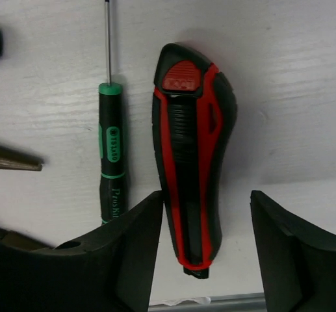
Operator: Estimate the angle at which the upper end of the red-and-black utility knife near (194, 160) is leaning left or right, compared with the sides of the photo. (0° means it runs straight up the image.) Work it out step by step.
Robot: Ends: upper (192, 43); lower (195, 278)
Result: 1° left.
